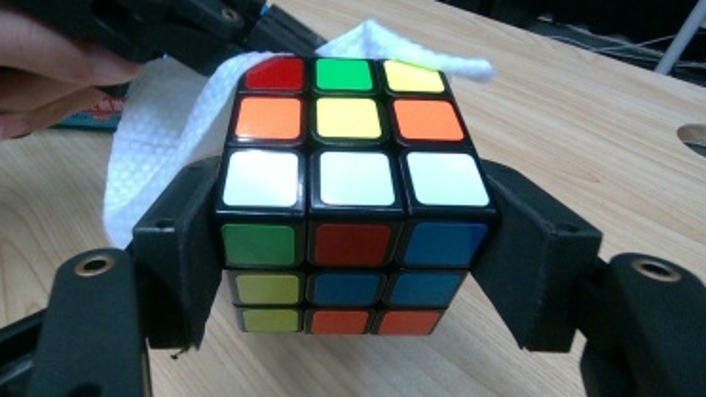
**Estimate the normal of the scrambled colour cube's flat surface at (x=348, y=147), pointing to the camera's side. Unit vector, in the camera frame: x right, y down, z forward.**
[0.14, -0.56, -0.82]

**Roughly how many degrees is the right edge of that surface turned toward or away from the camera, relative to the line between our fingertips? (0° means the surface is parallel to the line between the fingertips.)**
2° away from the camera

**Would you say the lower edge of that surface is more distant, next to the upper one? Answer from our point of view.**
no

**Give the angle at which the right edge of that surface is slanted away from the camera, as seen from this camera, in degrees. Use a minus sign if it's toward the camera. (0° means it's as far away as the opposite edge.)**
9

